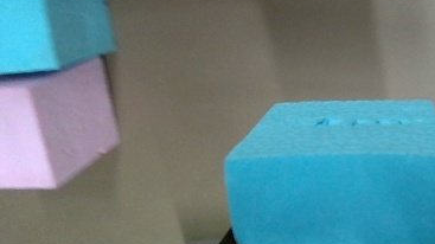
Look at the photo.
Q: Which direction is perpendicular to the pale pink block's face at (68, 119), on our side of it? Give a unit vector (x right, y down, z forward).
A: x=0.91, y=-0.02, z=-0.42
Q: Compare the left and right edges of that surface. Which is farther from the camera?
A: right
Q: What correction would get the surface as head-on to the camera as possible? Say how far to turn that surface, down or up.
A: 0°
